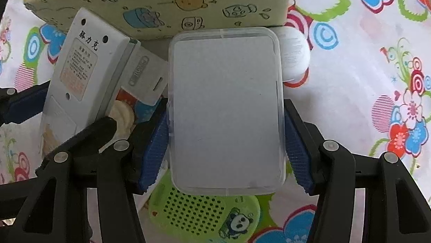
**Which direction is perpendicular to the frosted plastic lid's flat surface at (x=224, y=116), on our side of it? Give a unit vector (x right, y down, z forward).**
x=-0.14, y=0.08, z=-0.99

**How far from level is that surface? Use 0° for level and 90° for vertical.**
5 degrees

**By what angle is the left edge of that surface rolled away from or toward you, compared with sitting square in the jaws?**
away by 6 degrees

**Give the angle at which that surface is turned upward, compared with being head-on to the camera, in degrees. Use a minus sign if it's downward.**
-3

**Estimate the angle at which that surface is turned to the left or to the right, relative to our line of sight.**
left by 6 degrees

